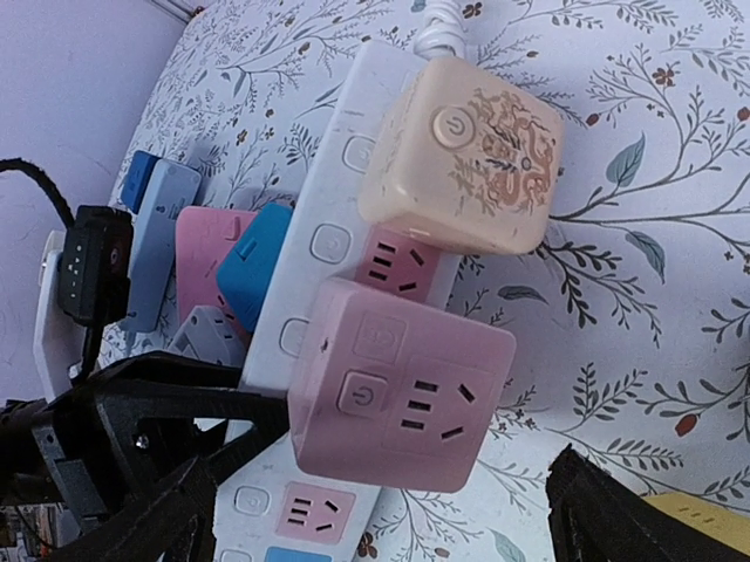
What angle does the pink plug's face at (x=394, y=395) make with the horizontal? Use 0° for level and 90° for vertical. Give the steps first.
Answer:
Normal (right, down, forward): [0.22, 0.05, -0.97]
Up: [-0.55, -0.22, -0.81]
Result: 49°
